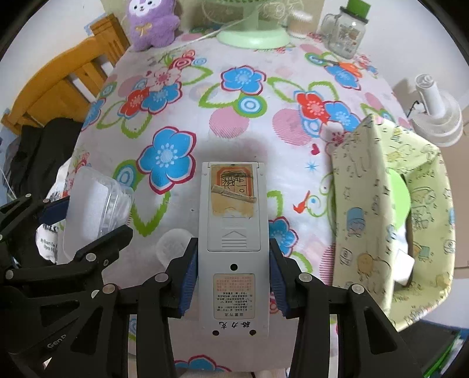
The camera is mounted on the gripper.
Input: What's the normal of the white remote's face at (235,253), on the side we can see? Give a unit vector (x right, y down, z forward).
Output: x=0.01, y=-0.35, z=-0.94
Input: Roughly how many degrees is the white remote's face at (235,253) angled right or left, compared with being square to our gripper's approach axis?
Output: 0 deg.
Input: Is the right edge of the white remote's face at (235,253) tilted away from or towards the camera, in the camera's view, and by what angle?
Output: 1 deg away.
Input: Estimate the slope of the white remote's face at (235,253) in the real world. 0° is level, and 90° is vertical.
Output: 4 deg.
